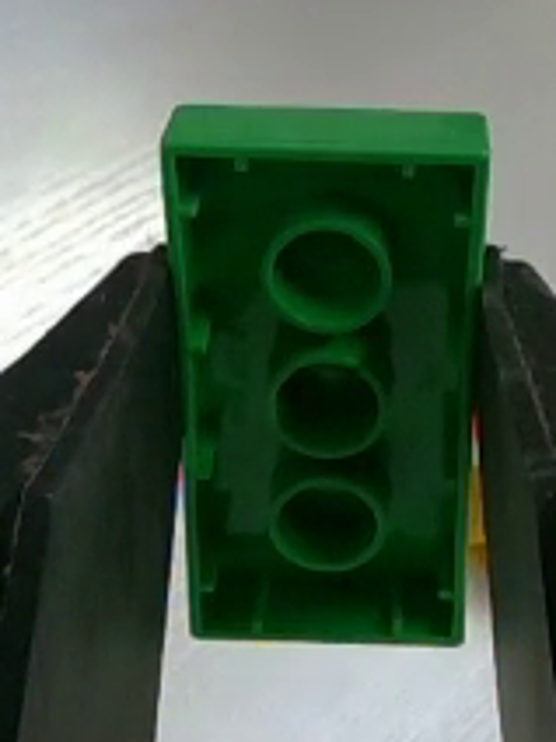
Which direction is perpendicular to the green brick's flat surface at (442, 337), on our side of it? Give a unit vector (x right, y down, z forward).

(-0.14, 0.57, -0.81)

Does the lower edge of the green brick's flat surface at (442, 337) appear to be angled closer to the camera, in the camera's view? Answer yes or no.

no

